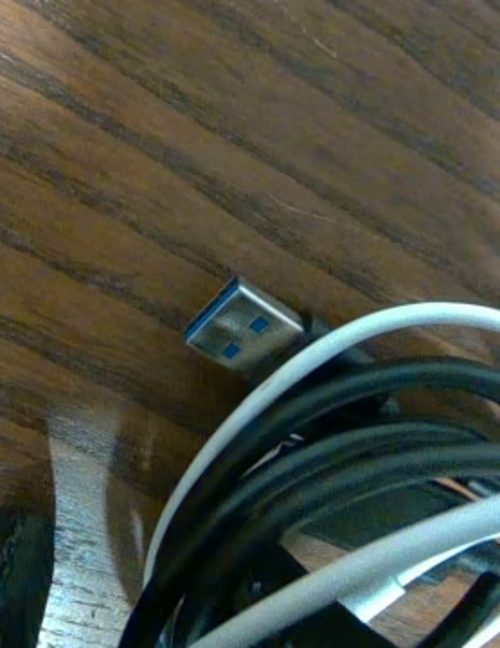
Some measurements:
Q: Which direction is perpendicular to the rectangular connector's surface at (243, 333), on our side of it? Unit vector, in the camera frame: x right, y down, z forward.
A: (0.27, 0.37, -0.89)
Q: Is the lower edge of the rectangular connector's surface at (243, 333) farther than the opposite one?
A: Yes
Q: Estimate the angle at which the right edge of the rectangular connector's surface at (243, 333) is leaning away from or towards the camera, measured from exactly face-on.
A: Away from the camera by 17°
